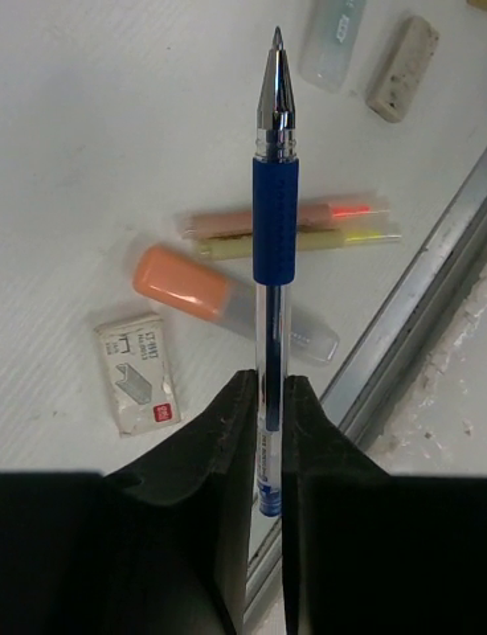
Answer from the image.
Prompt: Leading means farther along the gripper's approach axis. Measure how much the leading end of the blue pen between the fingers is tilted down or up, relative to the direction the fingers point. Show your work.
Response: Ends: upper (279, 28); lower (268, 516)
Axis, lower to upper (right, down, forward): [-0.01, -0.88, -0.47]
Fingers: [0.06, -0.76, 0.64]
Result: 68° up

